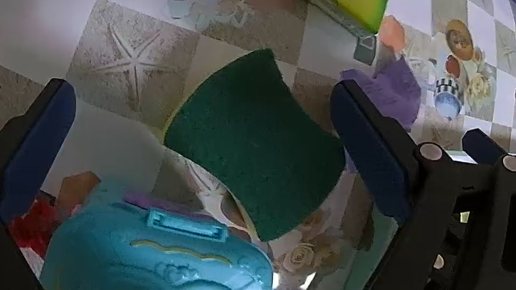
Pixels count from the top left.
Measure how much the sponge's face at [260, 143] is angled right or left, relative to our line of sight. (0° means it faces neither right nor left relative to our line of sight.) 22 deg right
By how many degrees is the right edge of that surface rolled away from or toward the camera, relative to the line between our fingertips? 11 deg away
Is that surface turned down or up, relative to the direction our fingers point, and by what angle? 35 deg up
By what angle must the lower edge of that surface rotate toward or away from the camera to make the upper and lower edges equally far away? turn it 6 deg toward the camera
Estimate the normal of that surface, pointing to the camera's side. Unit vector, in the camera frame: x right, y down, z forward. (0.37, 0.10, -0.92)
